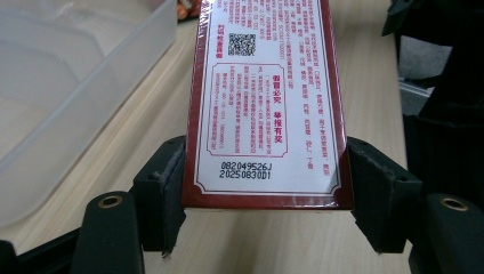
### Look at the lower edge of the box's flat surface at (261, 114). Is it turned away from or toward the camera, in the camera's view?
Toward

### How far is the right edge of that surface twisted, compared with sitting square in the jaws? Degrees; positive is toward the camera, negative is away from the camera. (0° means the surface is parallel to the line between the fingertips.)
1

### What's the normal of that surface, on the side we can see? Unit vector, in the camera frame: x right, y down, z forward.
x=-0.01, y=-0.34, z=-0.94

